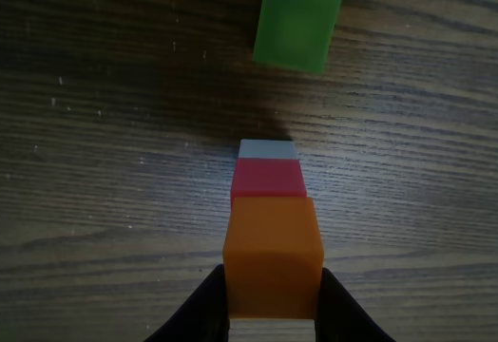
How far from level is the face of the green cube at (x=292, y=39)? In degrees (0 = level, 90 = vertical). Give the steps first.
Normal (right, down, forward): [-0.15, 0.42, -0.90]
Up: [-0.03, 0.44, -0.90]
Result: 7°
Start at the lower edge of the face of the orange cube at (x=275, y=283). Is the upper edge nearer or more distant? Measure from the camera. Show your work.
Normal (right, down, forward): [-0.08, 0.34, -0.94]
Result: nearer
